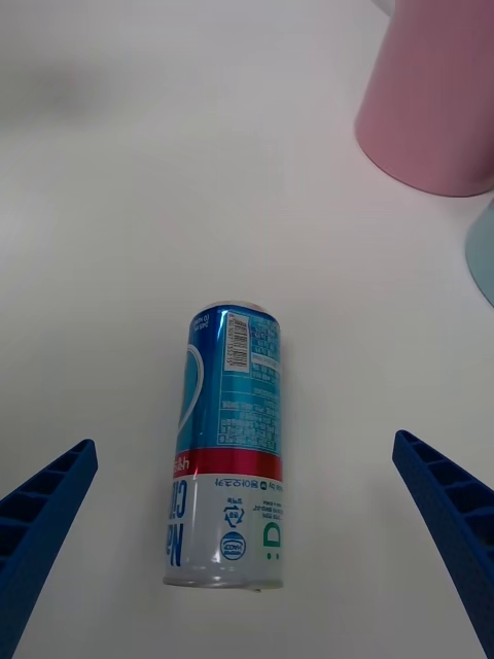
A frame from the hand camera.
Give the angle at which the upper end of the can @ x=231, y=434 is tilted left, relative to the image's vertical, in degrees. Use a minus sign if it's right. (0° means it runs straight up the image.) -2
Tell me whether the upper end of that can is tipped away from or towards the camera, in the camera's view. away from the camera
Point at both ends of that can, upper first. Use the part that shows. x=237, y=302 and x=225, y=588
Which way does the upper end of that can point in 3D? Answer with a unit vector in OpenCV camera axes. (0.02, -0.87, 0.50)
